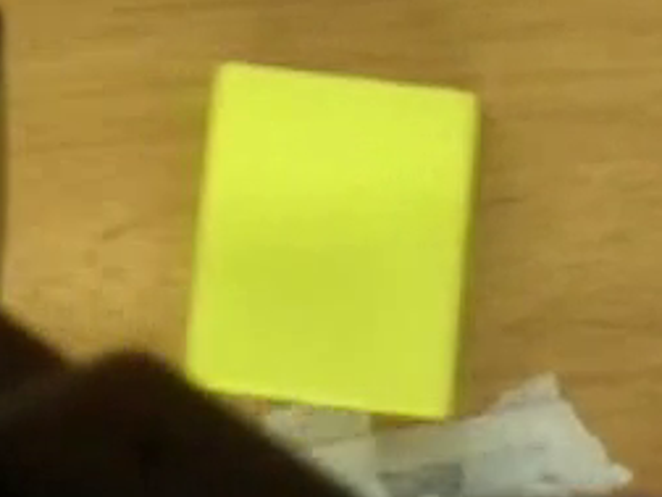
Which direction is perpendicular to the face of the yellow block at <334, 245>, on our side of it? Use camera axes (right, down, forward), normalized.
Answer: (0.09, 0.11, -0.99)
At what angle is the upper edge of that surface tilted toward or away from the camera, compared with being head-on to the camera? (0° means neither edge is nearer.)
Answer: toward by 6°
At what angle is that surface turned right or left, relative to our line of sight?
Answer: right by 5°
